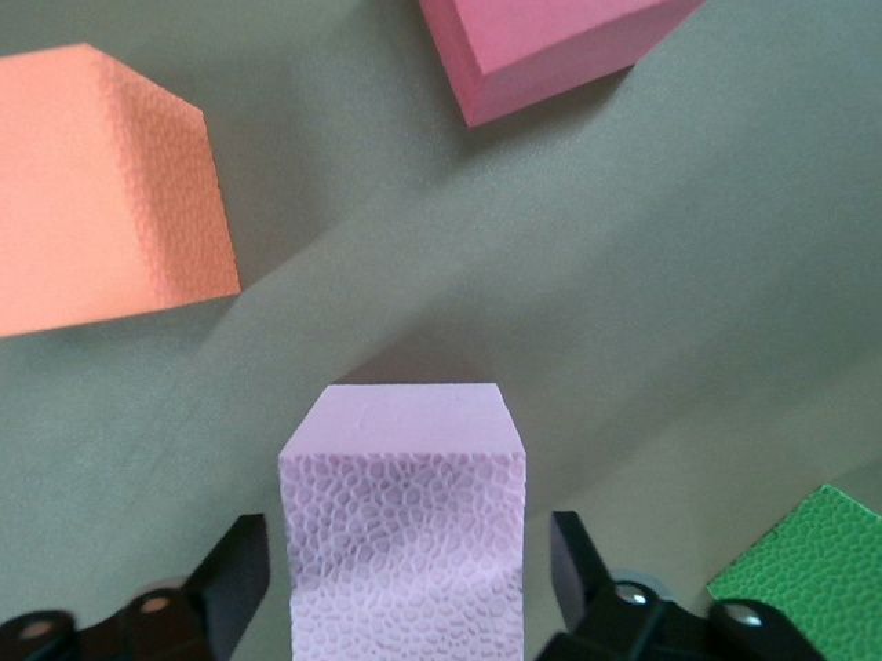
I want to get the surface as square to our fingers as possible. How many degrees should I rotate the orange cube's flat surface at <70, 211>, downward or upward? Turn it 3 deg up.
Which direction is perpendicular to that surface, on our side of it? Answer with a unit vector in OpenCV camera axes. (0.04, 0.16, -0.99)
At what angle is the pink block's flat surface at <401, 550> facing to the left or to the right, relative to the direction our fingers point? 0 deg.
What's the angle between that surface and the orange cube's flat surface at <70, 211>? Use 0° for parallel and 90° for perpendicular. 2 deg.
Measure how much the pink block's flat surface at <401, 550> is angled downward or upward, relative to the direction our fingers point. 3 deg down.
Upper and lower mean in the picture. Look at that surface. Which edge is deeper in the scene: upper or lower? Lower.
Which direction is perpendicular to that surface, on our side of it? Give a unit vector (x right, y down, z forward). (0.00, 0.16, -0.99)
